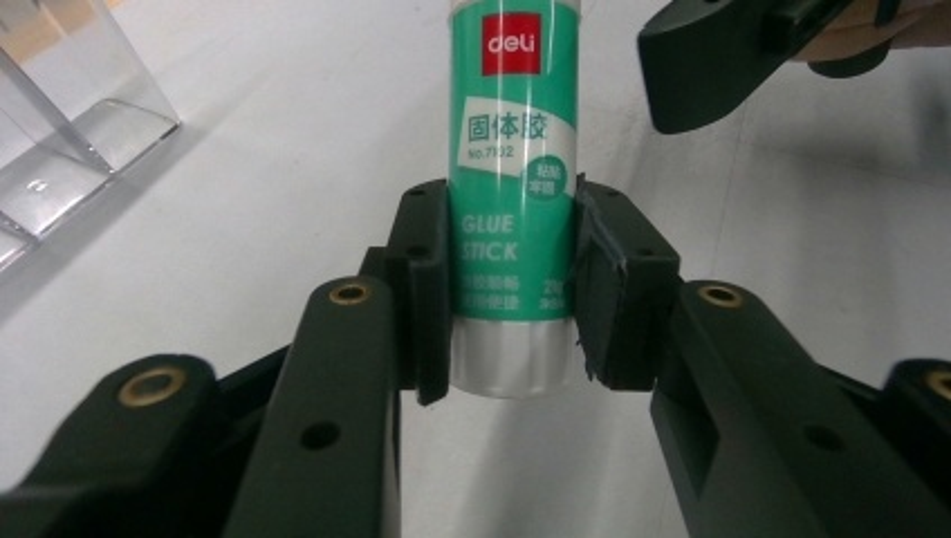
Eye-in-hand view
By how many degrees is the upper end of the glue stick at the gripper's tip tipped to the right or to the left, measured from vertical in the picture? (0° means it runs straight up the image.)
0°

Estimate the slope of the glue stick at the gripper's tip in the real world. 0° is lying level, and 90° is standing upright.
40°

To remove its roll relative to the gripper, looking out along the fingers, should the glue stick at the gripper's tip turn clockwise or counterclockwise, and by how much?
0°

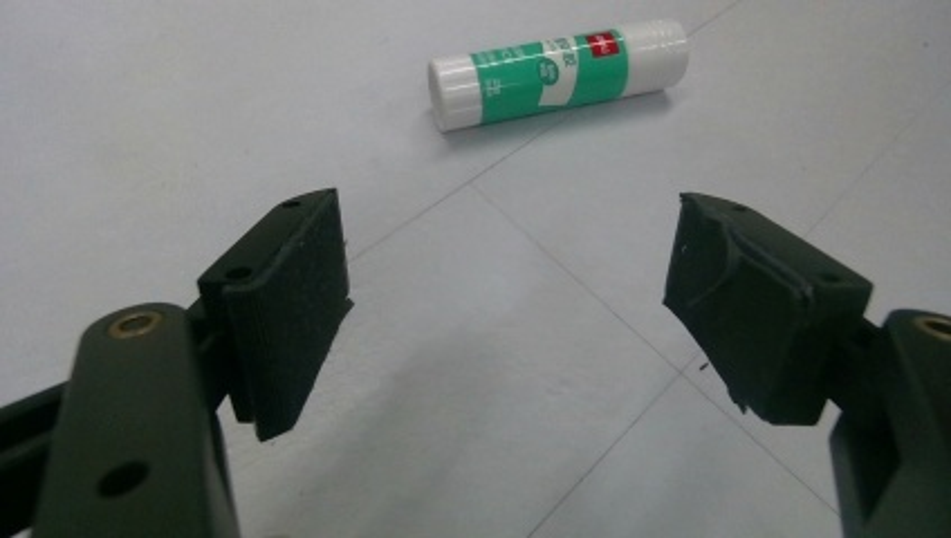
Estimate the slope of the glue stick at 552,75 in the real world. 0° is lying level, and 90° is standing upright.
1°

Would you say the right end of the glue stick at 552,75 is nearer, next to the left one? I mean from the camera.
no

